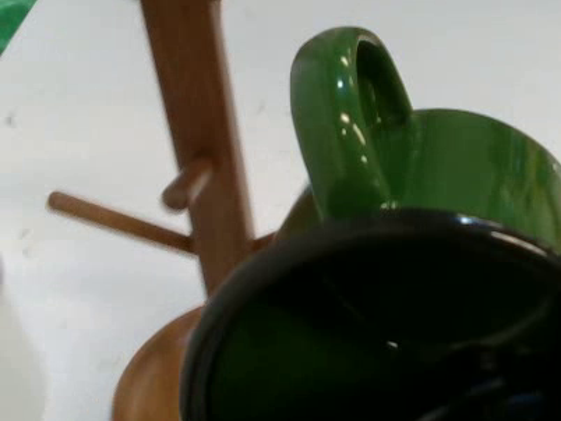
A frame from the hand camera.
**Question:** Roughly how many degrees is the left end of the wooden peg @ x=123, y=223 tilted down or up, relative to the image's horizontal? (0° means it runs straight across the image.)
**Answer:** 18 degrees up.

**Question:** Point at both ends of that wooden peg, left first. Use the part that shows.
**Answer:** x=47, y=199 and x=194, y=246

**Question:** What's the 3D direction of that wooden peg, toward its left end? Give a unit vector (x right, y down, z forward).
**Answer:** (-0.91, -0.33, -0.26)

